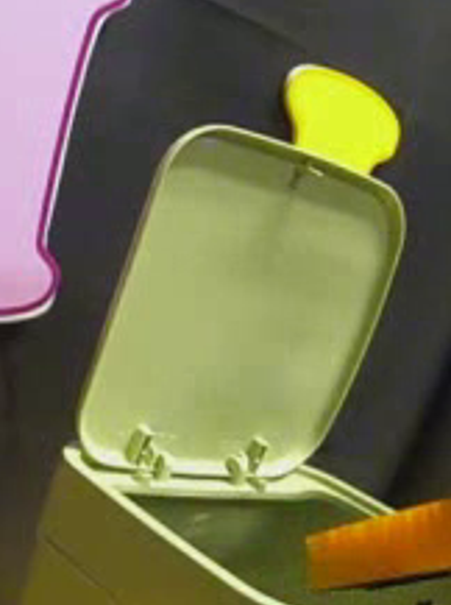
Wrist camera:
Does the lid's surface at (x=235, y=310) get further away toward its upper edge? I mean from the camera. no
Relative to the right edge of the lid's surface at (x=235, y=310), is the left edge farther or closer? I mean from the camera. closer
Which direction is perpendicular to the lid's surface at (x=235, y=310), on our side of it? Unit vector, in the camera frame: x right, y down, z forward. [0.62, 0.29, -0.73]
